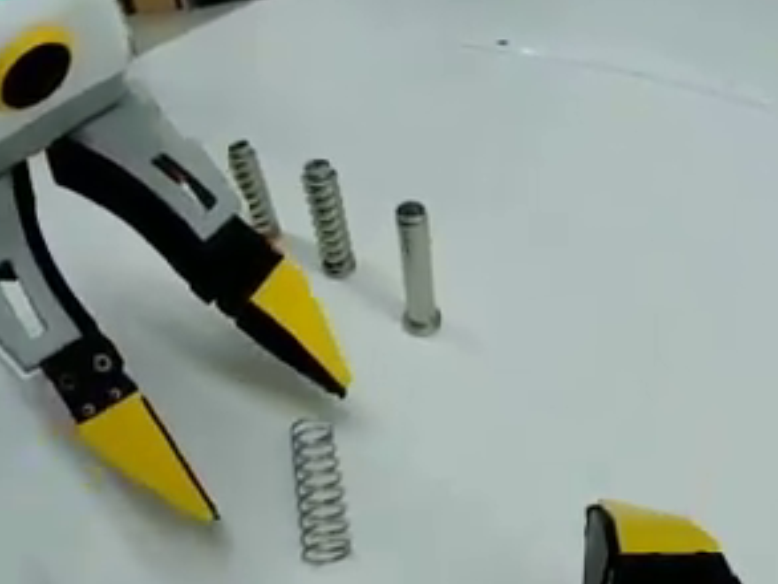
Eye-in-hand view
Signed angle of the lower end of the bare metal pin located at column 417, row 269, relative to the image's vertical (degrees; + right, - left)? 5
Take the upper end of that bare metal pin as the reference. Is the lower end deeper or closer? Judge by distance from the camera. deeper
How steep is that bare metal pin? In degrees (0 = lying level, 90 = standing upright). 89°
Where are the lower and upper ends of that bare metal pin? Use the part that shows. column 422, row 336 and column 410, row 202
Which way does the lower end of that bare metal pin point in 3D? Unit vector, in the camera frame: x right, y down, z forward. [0.10, 0.73, 0.68]
